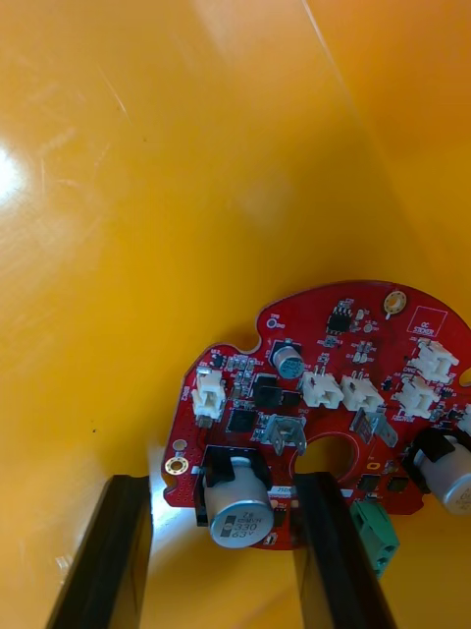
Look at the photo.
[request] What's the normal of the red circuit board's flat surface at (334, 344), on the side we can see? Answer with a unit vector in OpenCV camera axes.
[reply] [0.14, 0.28, -0.95]
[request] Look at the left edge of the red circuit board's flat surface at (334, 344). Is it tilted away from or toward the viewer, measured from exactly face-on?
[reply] toward
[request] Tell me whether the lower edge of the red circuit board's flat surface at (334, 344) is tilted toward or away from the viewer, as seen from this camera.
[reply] away
